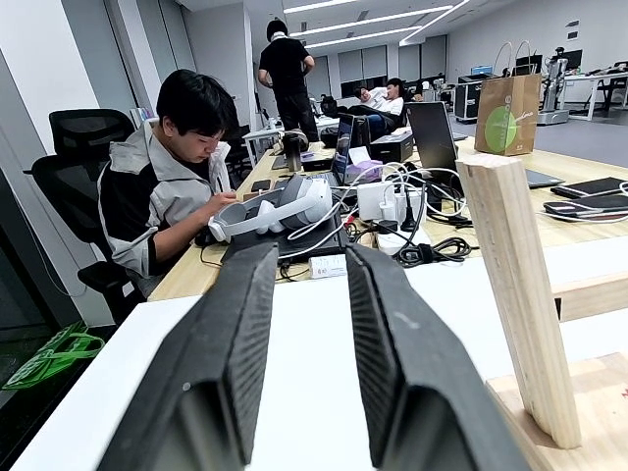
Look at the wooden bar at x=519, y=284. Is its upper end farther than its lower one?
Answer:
No
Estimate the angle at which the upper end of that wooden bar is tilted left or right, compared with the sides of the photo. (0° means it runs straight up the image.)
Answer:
Left by 15°
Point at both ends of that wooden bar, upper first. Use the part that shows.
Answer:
x=482, y=150 and x=561, y=448
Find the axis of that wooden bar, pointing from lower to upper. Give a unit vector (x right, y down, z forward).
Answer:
x=-0.40, y=-0.89, z=-0.22
